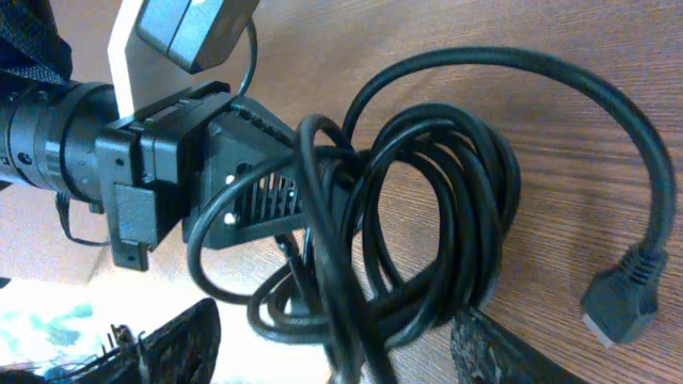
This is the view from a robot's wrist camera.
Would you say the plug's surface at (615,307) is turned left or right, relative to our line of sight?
Left

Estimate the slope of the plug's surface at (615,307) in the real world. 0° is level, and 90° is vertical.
8°

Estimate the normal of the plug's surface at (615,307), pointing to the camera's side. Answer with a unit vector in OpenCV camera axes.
(-0.77, -0.29, -0.57)

